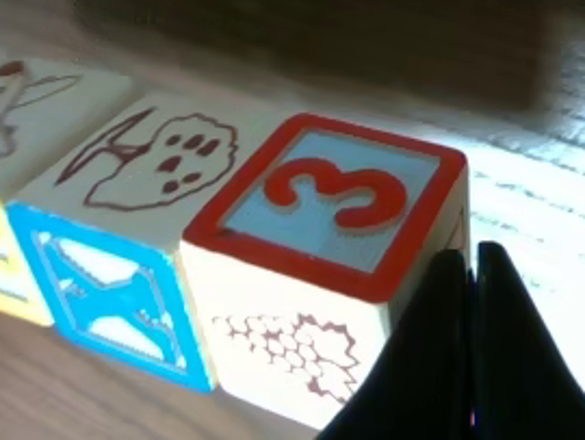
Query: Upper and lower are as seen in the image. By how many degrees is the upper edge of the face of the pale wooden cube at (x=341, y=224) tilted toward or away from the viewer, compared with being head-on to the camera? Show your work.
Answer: Normal (right, down, forward): x=-0.18, y=-0.70, z=-0.70
Result: away by 44 degrees
